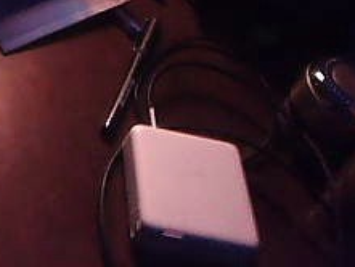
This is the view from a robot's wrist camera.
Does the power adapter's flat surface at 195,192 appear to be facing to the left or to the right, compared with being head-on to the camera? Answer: To the right
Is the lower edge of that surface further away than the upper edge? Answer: Nope
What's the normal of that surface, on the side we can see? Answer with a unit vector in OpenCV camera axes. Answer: [0.38, -0.54, -0.75]
